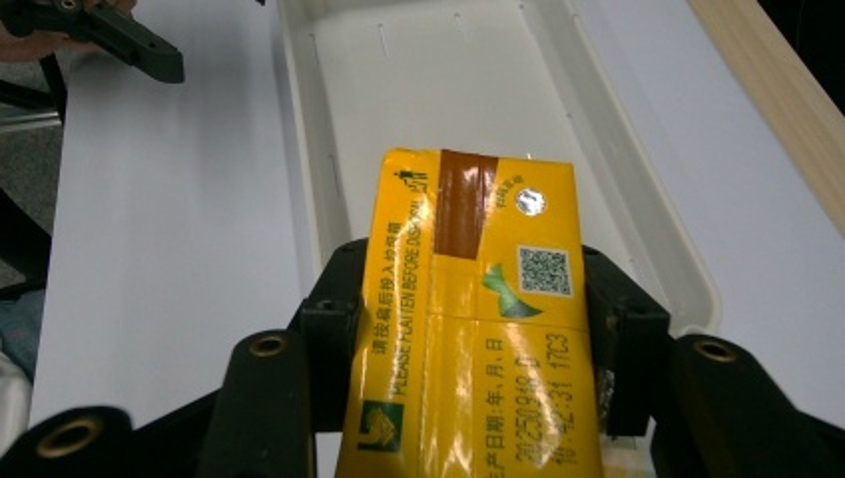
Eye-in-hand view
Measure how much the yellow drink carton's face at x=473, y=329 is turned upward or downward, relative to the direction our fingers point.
44° up

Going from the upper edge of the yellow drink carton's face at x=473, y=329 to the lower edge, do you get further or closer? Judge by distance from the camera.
Closer

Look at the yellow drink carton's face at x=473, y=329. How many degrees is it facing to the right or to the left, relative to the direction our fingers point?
0°

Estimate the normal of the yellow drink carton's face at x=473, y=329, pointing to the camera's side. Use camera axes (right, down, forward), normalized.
x=0.01, y=-0.44, z=-0.90

